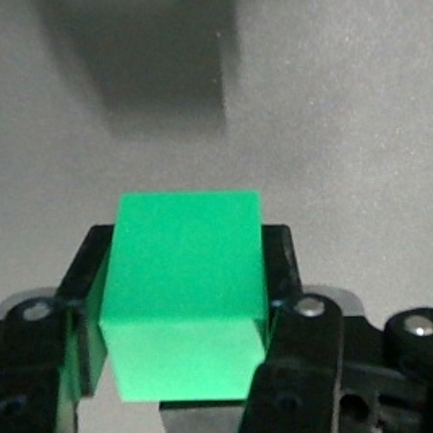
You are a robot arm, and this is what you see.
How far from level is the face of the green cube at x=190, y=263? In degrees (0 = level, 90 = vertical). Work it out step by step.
Normal (right, down, forward): [-0.03, -0.62, -0.78]
Up: [-0.02, 0.74, -0.67]
Result: 86 deg.
